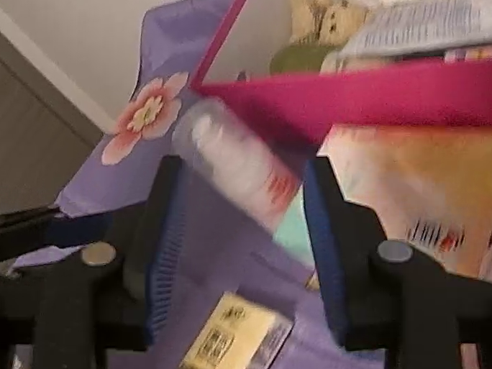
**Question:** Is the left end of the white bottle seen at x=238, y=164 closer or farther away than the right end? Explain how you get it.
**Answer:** Ends: left x=186, y=112; right x=291, y=214
Axis, right to left (right, down, forward): (-0.66, -0.64, -0.39)
Result: Closer.

